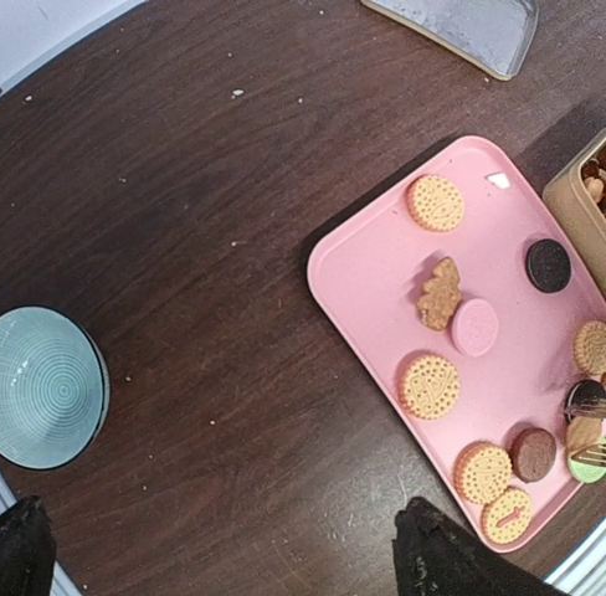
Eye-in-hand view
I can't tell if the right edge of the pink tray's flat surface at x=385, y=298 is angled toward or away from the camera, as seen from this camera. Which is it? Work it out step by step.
Normal (right, down, forward): [0.09, -0.16, -0.98]
Result: Away from the camera
